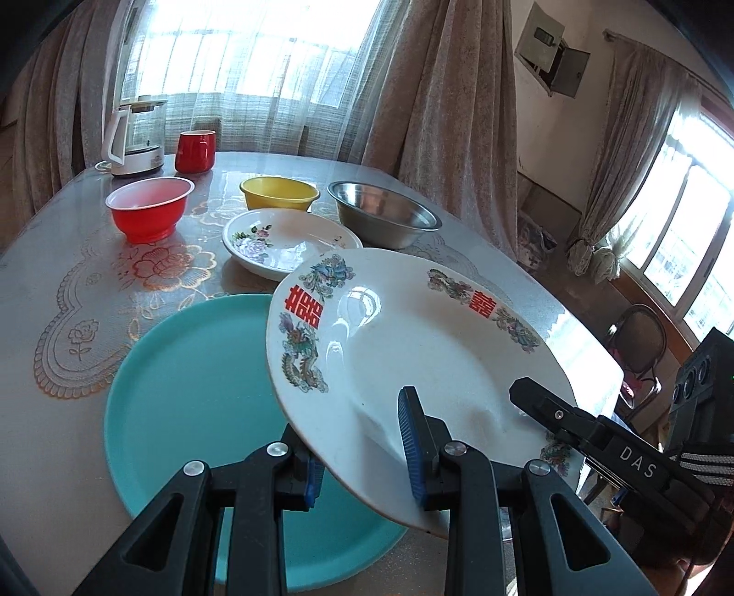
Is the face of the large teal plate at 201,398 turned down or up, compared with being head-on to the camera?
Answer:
Up
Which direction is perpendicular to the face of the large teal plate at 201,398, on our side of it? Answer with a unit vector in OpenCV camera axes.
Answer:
x=0.34, y=-0.75, z=-0.57
